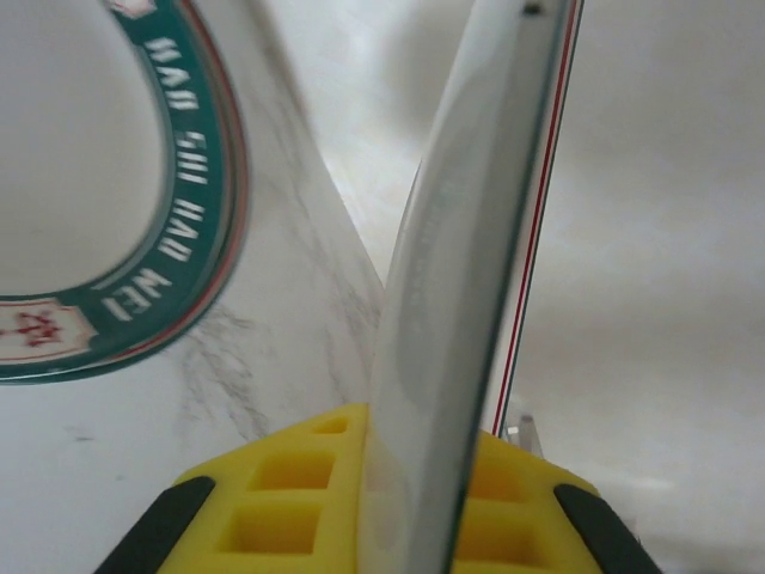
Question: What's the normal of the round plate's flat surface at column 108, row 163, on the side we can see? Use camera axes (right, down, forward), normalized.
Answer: (0.91, -0.14, -0.40)

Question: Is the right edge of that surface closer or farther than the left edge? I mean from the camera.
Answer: farther

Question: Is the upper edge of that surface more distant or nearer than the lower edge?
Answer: more distant

